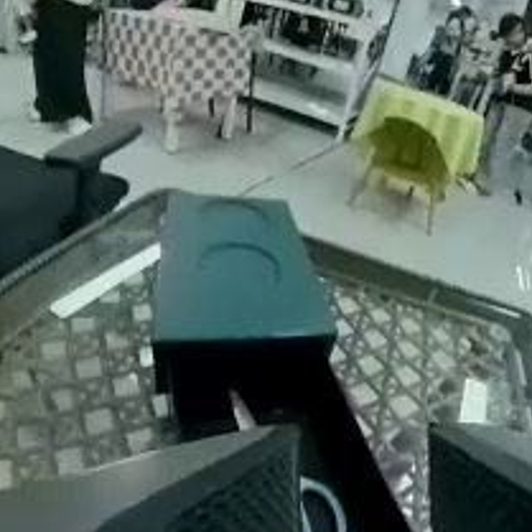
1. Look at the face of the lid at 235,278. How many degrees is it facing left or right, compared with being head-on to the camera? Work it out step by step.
Normal (right, down, forward): (0.12, -0.80, -0.59)
Result: right by 7 degrees
